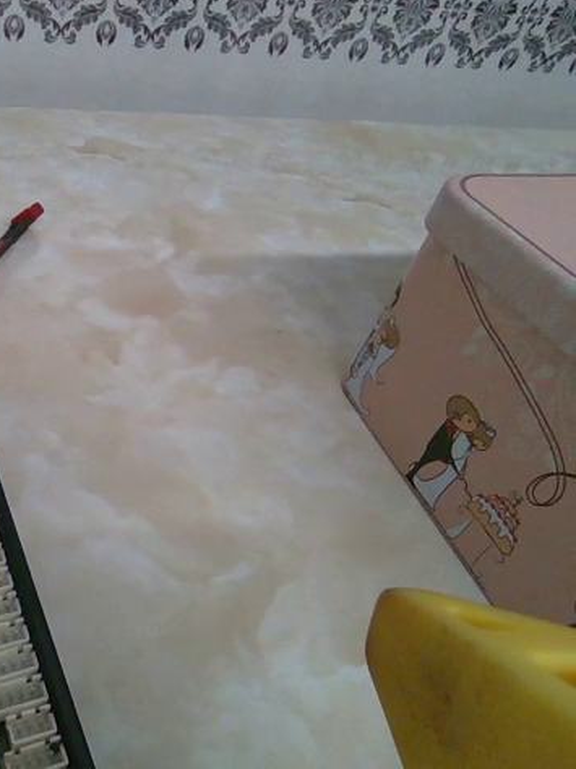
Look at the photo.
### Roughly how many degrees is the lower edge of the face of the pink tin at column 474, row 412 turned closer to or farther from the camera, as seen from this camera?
Farther by 9°

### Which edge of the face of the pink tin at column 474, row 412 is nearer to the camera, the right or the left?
Right

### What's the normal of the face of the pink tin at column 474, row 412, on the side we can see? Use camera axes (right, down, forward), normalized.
(-0.87, 0.09, -0.49)

